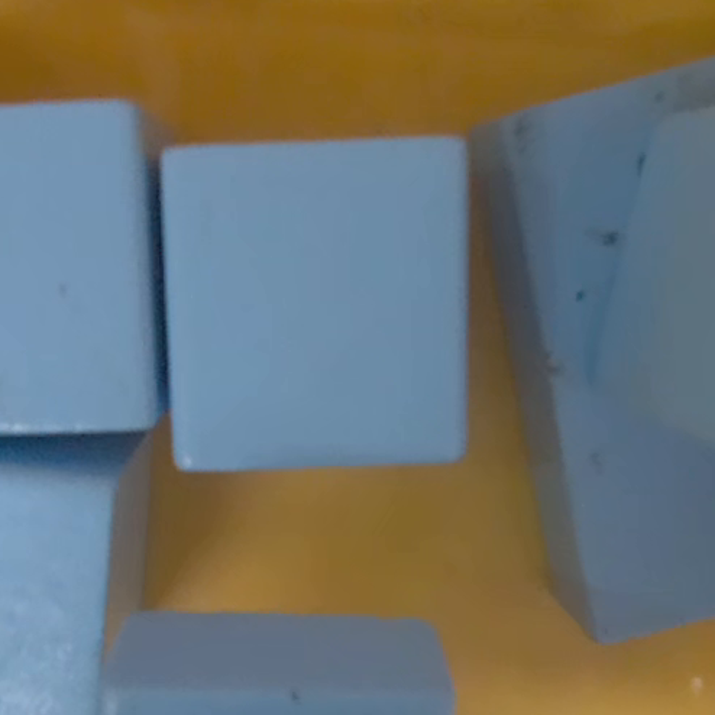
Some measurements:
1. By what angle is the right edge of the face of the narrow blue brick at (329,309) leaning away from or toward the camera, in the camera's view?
away from the camera by 4 degrees
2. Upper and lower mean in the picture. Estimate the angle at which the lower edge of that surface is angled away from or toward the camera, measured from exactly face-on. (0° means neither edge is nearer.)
away from the camera by 6 degrees
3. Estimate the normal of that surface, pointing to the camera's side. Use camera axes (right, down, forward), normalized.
(0.09, 0.16, -0.98)
